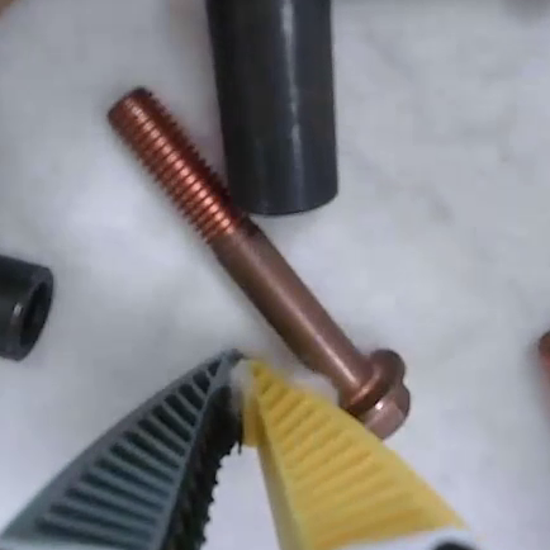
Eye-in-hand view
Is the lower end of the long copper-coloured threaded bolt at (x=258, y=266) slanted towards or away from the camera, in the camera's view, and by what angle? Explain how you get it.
Ends: lower (x=398, y=427); upper (x=116, y=103)
Axis, upper to lower (right, down, forward): (0.64, 0.73, 0.24)
Result: 14 degrees away from the camera
